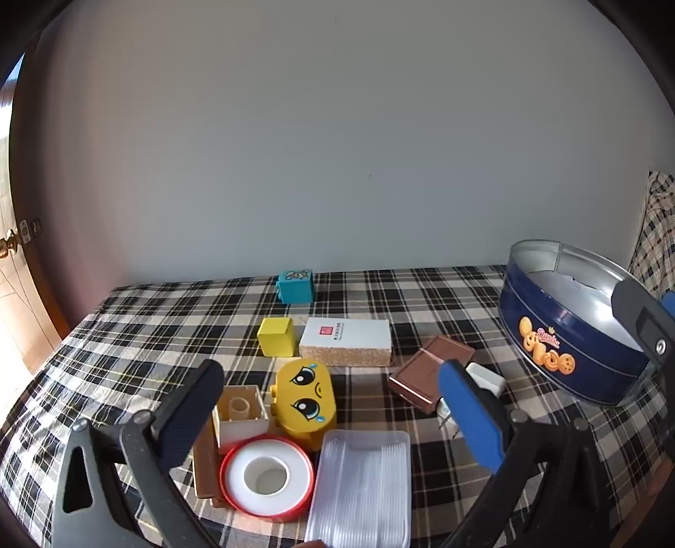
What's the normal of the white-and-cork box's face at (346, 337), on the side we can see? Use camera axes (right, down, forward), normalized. (-0.07, -0.88, -0.47)
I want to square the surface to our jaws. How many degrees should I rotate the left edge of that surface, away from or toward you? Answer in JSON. {"turn": "toward", "degrees": 5}
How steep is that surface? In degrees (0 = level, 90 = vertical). 2°
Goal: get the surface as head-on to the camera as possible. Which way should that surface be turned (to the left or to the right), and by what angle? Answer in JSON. {"turn": "right", "degrees": 3}
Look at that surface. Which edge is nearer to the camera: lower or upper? Lower
